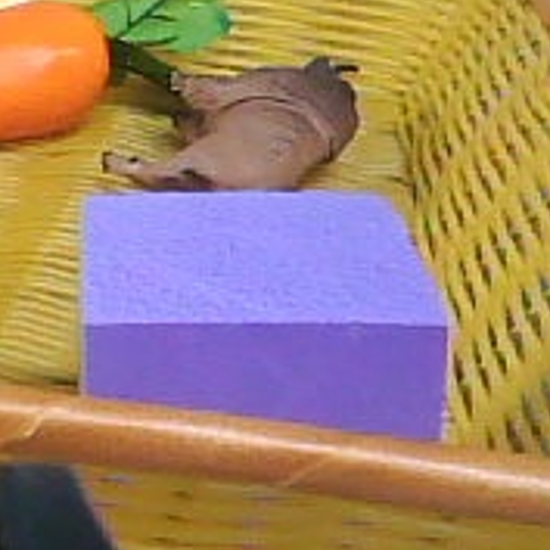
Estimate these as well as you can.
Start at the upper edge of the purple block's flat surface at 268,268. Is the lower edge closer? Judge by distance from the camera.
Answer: Yes
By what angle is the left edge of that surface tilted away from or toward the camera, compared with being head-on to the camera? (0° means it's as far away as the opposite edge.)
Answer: 6 degrees toward
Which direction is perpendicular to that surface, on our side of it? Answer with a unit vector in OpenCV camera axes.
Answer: [0.05, -0.89, -0.45]
